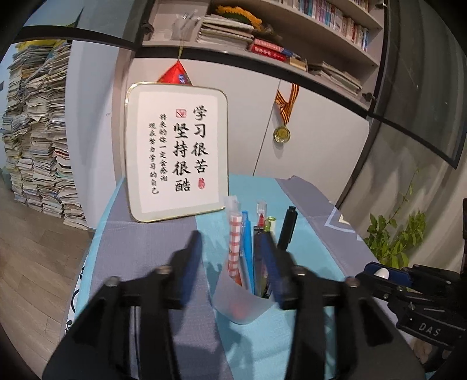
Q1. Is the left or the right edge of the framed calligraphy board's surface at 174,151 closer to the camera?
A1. Left.

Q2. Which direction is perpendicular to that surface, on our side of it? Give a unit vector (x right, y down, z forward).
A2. (0.53, 0.15, -0.84)

